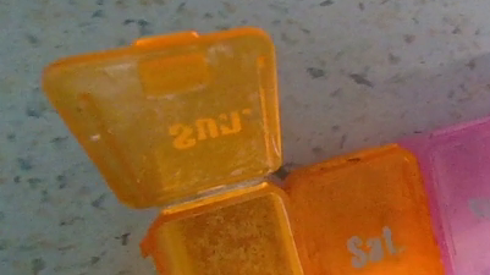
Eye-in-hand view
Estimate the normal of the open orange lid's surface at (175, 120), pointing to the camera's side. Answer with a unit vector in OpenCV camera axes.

(0.09, 0.60, -0.79)

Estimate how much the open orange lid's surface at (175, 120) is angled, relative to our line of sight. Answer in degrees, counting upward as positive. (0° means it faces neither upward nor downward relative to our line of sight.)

-35

